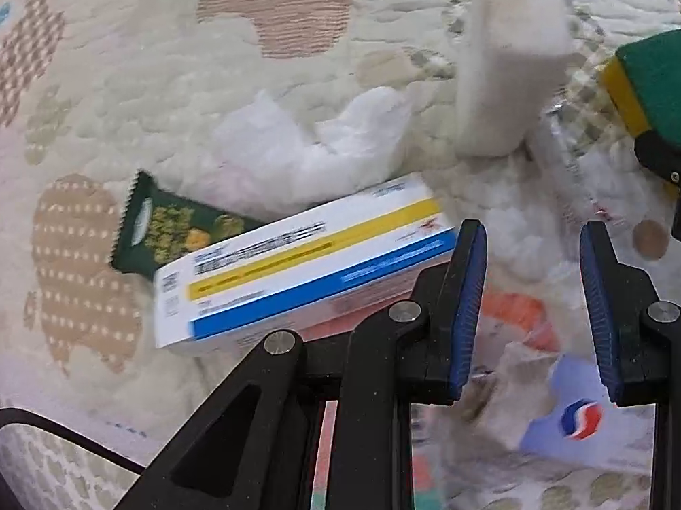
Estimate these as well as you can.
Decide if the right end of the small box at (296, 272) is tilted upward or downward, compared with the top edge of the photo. Upward.
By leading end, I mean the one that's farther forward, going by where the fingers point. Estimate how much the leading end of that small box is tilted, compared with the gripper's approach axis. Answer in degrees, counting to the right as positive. 55
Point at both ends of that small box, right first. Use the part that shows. (447, 214) and (148, 324)
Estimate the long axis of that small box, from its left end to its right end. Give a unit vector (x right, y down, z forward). x=0.93, y=-0.37, z=0.02
